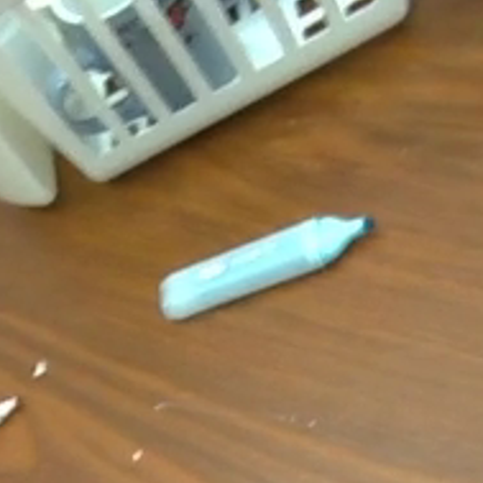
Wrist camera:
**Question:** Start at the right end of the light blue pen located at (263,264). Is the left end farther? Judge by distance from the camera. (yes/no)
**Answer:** Yes.

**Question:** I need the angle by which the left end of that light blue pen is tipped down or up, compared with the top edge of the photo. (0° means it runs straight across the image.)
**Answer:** 21° down.

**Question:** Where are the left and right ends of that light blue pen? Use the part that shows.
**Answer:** (159,303) and (372,224)

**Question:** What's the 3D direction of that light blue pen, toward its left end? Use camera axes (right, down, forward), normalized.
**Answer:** [-0.92, 0.32, 0.24]

